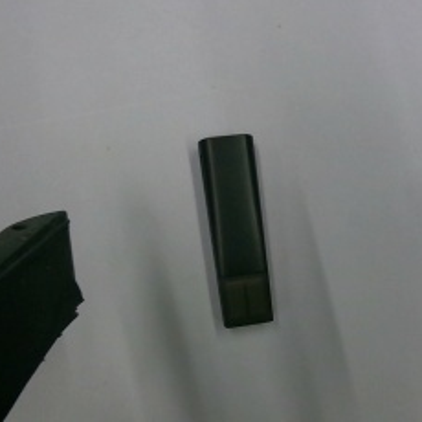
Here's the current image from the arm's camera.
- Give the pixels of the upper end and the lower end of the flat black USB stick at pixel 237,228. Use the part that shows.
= 226,135 and 248,325
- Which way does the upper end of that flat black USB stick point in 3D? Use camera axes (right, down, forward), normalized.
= x=-0.11, y=-0.99, z=0.08
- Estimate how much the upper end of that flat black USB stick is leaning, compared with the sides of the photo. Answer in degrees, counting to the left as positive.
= 7
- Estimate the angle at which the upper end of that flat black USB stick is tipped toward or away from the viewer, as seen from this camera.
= Away from the viewer by 2 degrees.
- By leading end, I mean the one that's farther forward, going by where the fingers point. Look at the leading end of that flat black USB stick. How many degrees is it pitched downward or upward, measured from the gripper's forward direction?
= Upward by 66 degrees.
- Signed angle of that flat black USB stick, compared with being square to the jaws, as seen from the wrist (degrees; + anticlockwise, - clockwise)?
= 7
